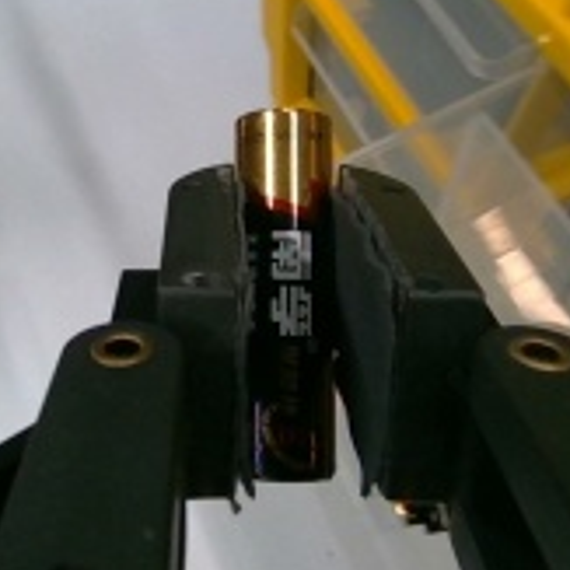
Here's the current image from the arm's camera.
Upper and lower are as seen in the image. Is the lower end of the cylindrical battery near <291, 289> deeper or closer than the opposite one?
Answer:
Closer.
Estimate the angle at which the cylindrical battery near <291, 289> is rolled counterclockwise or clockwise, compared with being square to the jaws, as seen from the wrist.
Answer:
0 deg.
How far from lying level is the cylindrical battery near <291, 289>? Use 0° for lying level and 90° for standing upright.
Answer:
10 deg.
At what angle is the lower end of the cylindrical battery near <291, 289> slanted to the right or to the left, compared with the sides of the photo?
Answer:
2 deg right.
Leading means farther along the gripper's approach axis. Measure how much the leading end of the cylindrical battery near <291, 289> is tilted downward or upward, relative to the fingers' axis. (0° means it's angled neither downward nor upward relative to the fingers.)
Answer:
54 deg up.
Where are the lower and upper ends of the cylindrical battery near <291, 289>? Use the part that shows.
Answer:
<297, 481> and <286, 109>
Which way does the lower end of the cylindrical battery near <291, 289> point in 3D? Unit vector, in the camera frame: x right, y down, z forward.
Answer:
(0.02, 0.99, -0.17)
